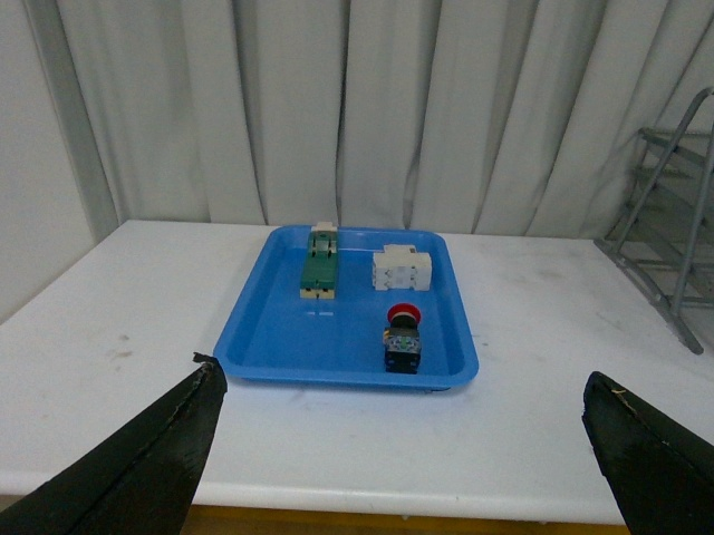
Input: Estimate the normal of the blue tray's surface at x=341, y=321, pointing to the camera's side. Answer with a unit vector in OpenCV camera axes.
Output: [0.02, -0.86, -0.52]
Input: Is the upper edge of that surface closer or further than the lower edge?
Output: Further.
